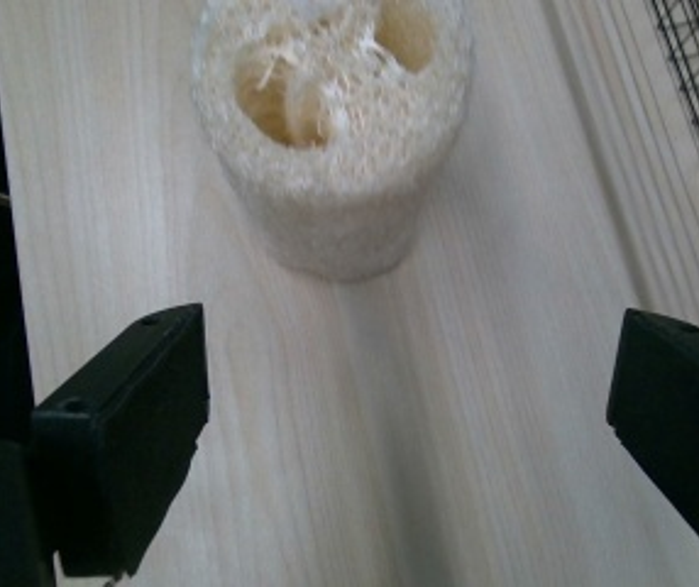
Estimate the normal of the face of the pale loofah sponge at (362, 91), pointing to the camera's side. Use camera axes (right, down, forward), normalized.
[0.06, 0.01, -1.00]
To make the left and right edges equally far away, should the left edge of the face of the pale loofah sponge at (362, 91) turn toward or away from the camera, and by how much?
turn it 5 degrees away from the camera
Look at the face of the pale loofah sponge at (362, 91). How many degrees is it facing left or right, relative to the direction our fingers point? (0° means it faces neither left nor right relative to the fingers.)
4 degrees right
